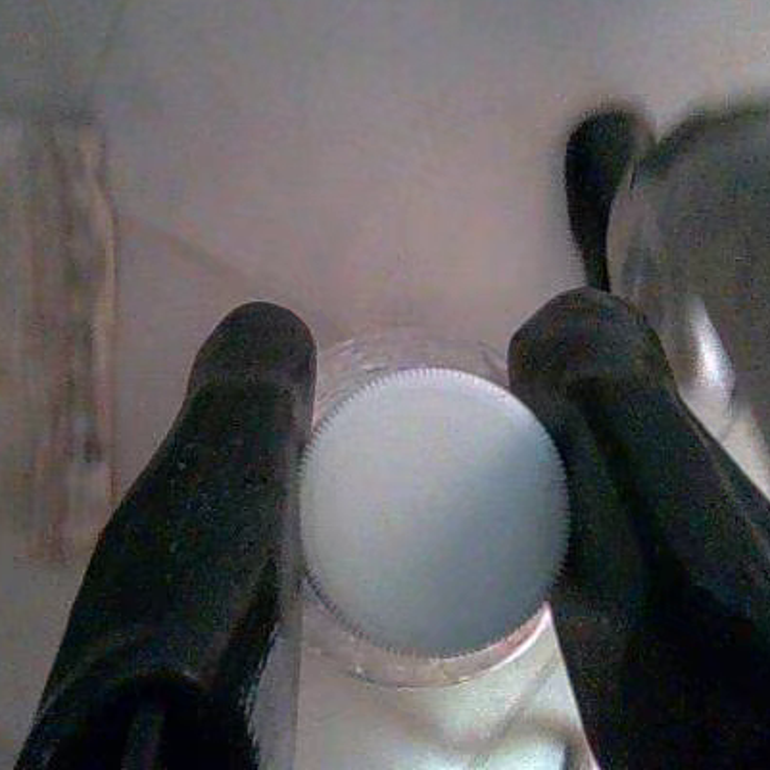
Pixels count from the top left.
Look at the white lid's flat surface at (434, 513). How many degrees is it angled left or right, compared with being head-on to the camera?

Right by 4 degrees.

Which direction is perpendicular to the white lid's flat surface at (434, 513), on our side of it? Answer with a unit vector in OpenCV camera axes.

[0.01, -0.15, -0.99]

